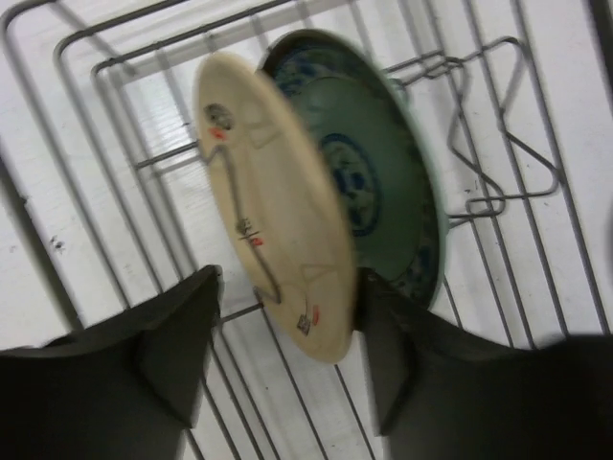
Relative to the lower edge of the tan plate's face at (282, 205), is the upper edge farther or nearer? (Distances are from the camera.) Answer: nearer
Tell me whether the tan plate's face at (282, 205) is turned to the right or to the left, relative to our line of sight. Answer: left
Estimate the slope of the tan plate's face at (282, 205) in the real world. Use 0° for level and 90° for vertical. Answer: 68°
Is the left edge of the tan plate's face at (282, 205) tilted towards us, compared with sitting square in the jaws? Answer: no
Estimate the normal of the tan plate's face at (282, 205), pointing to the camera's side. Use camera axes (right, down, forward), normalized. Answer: (-0.82, 0.36, -0.44)
